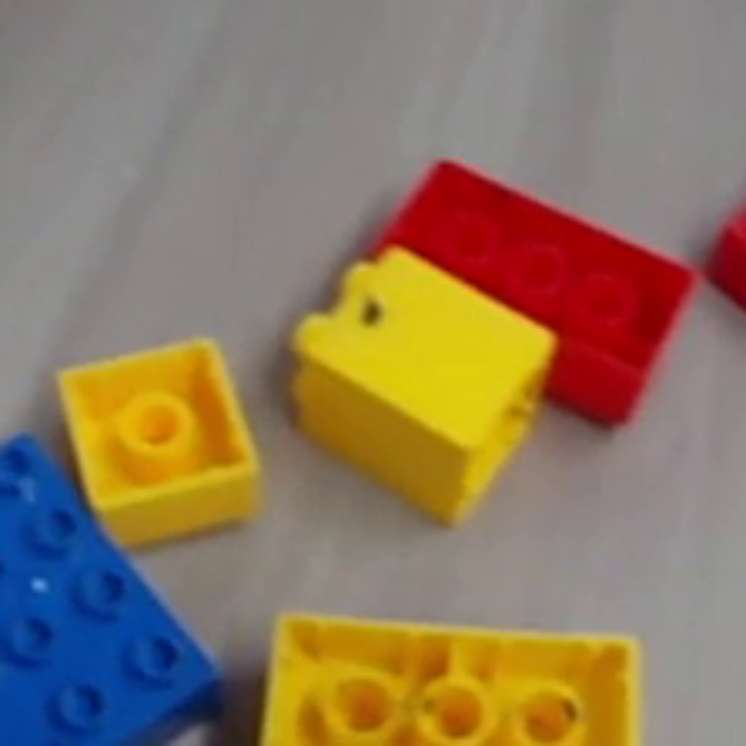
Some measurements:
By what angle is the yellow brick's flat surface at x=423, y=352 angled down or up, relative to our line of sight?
32° up
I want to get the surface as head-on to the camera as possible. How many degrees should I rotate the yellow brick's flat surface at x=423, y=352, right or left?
Turn it 5° left
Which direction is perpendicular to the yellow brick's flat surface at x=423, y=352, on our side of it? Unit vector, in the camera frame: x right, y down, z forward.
(0.05, -0.51, -0.86)
